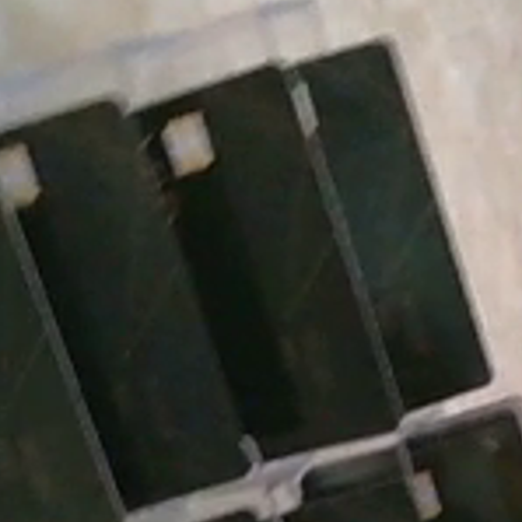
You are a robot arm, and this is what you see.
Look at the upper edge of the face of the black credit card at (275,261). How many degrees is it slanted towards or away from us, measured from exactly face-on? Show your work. Normal (right, down, forward): [-0.22, 0.07, -0.97]
Result: 4° towards us
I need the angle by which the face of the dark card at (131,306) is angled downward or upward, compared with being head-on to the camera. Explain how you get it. Normal (right, down, forward): [-0.02, 0.04, -1.00]
Result: 4° downward
